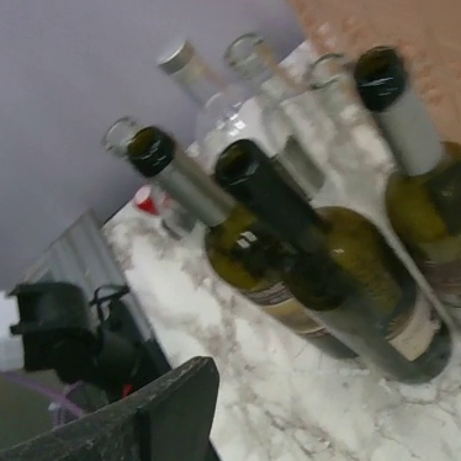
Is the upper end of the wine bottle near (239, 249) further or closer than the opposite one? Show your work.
Ends: upper (128, 114); lower (339, 369)
Axis, lower to upper (right, down, forward): x=-0.51, y=-0.64, z=-0.57
Result: Closer
